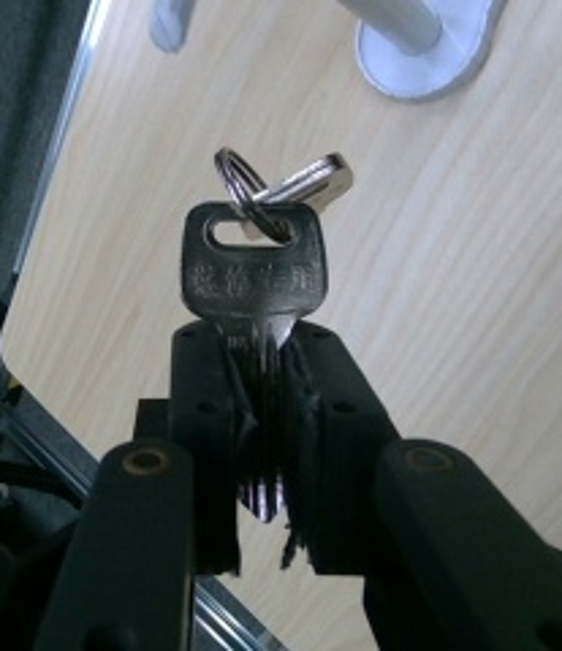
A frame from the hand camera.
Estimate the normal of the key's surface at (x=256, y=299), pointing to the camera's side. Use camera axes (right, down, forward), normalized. [0.10, -0.03, -0.99]
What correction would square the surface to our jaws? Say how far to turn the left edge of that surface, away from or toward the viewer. turn it toward the viewer by 2°
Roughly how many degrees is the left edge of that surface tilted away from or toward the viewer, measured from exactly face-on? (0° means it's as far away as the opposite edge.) toward the viewer by 3°
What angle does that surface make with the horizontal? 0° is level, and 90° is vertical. 32°
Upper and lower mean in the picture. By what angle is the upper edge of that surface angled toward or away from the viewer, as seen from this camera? away from the viewer by 4°
